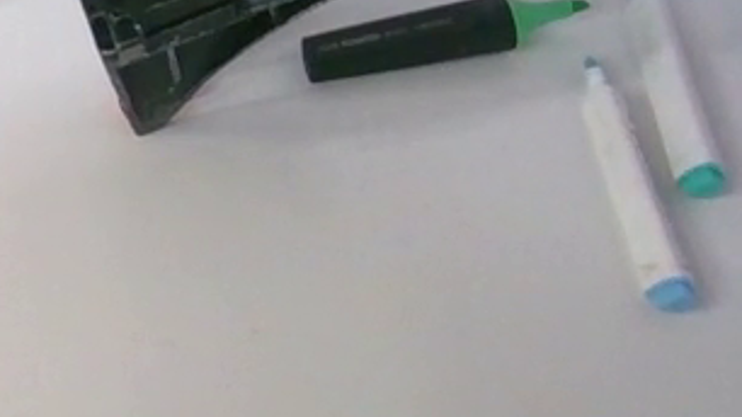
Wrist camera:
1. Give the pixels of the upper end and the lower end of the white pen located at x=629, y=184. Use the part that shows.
x=585, y=60 and x=675, y=312
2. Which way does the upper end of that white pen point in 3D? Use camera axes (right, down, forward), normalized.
x=-0.13, y=-0.80, z=0.59
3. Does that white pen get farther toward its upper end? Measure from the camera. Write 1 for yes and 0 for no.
1
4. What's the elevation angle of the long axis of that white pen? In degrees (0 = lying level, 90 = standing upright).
1 deg.
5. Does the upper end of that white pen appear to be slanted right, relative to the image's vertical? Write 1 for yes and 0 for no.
0
